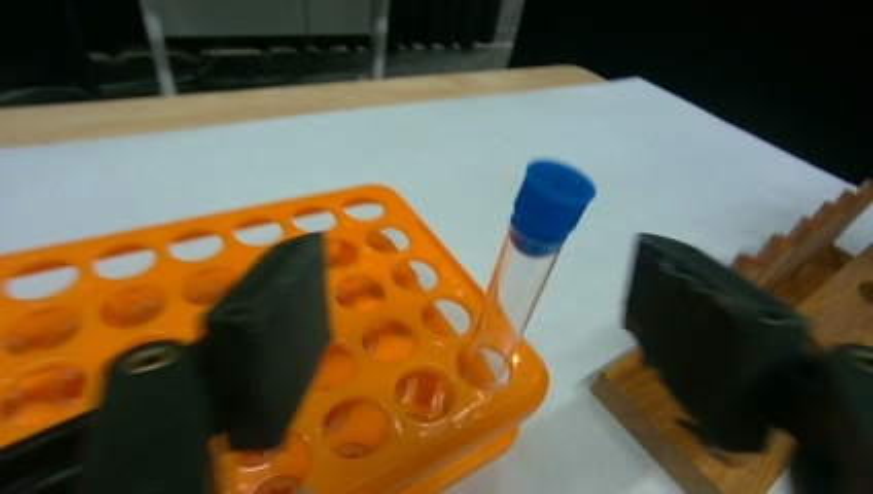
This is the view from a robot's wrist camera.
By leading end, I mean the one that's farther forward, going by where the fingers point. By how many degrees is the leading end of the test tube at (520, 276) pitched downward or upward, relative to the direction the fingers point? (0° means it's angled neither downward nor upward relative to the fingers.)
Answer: down by 66 degrees
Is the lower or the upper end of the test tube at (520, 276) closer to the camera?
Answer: upper
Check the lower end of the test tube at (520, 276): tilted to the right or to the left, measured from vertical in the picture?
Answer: left
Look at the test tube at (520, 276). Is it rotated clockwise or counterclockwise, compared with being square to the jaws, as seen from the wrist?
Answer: CW
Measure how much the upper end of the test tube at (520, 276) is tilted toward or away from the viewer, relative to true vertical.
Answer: toward by 1 degree
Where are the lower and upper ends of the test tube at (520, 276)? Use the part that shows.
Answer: (475, 386) and (566, 164)
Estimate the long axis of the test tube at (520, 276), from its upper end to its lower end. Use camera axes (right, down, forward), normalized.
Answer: x=-0.16, y=0.74, z=0.66
